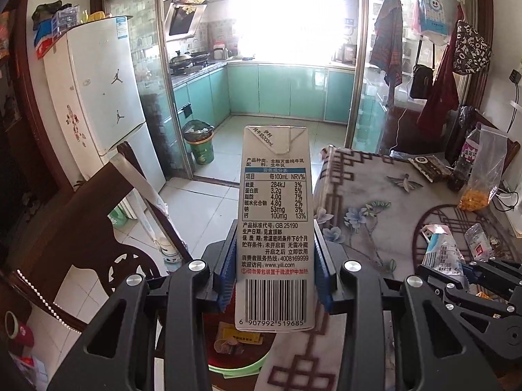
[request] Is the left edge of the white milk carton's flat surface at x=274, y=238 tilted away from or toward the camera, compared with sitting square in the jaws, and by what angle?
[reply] toward by 1°
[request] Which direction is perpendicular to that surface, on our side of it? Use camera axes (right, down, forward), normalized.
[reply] x=-0.03, y=-0.28, z=-0.96
